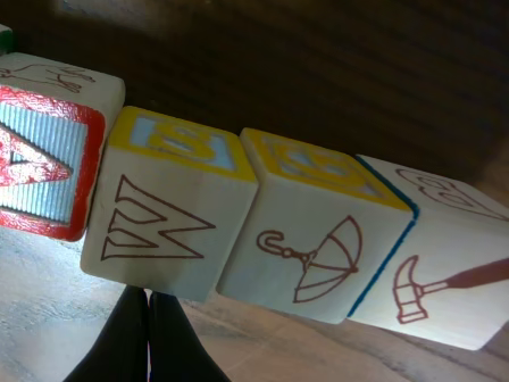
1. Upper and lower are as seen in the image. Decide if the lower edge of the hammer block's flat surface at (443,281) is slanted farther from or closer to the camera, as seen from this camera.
Farther.
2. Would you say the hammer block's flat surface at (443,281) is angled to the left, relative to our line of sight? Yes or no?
No.
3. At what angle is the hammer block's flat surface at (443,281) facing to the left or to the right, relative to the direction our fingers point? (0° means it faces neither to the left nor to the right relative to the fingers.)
3° left.
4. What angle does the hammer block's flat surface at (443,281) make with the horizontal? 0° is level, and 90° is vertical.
2°.
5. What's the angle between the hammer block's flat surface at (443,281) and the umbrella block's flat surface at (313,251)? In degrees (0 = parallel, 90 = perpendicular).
1°.
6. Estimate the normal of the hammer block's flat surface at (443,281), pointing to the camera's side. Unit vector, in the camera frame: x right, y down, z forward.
[0.21, 0.42, -0.88]
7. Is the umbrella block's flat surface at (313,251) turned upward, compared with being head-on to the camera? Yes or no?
No.
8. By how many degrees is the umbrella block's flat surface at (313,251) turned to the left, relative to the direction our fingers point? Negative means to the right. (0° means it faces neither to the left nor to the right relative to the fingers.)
3
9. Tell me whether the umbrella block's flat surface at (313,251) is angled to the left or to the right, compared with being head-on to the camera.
Right.
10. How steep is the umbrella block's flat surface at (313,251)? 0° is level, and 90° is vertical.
2°.
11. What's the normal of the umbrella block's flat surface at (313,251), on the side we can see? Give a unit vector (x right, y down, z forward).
[0.21, 0.44, -0.87]
